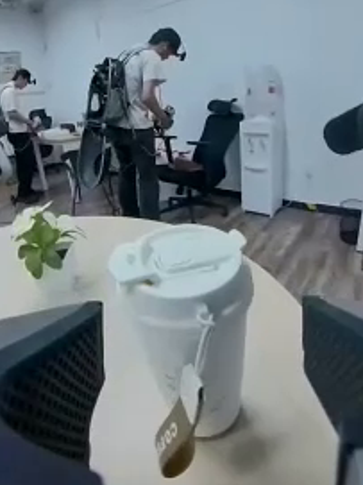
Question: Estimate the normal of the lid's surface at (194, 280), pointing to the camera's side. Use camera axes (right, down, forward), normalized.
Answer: [-0.07, -0.81, -0.58]

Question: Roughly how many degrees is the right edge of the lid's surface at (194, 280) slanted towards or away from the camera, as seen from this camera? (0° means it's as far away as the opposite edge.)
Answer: Towards the camera by 4 degrees

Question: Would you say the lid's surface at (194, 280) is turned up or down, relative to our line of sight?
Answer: Up

